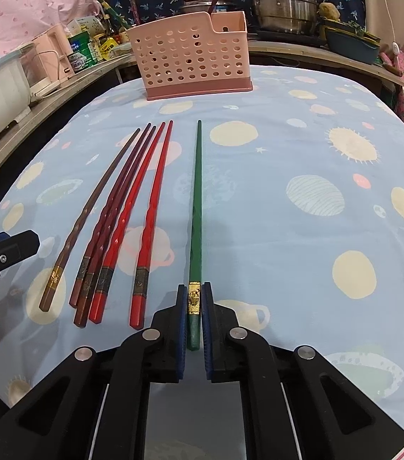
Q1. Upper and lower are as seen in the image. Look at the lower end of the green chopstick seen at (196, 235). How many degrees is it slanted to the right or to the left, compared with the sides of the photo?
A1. 2° left

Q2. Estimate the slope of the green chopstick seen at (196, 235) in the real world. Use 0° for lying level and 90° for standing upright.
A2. 2°

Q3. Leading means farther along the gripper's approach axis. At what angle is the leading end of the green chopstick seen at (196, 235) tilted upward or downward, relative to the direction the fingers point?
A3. 40° up

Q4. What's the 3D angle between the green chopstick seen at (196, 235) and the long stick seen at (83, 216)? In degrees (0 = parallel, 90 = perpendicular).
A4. 10°

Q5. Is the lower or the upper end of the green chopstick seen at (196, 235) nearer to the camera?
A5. lower

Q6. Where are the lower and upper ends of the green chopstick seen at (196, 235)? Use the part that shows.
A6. (193, 350) and (199, 120)

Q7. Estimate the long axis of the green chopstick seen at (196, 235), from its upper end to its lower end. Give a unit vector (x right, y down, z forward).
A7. x=-0.01, y=0.80, z=-0.60

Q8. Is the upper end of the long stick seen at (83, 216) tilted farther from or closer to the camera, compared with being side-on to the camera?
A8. farther

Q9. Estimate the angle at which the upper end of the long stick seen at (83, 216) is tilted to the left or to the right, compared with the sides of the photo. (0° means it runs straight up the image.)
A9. 28° right

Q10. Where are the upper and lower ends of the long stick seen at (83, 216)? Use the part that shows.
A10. (139, 128) and (42, 311)

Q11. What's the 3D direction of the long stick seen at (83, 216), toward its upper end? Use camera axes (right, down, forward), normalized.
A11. x=0.18, y=-0.82, z=0.54

